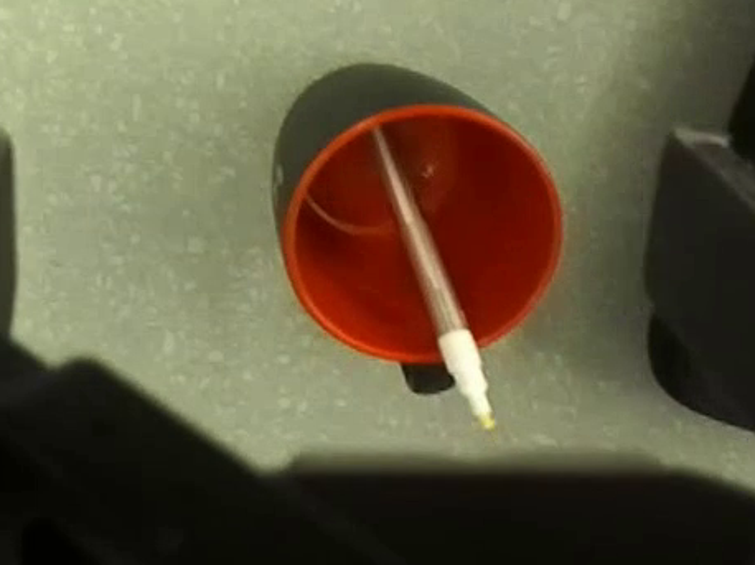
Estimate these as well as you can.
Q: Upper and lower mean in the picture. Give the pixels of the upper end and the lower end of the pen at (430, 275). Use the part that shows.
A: (376, 131) and (489, 430)
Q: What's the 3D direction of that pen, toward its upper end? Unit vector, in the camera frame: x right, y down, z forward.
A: x=-0.29, y=-0.88, z=0.37
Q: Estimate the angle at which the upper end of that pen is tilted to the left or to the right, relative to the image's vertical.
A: to the left by 21°
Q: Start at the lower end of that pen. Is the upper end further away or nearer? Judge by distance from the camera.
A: further away
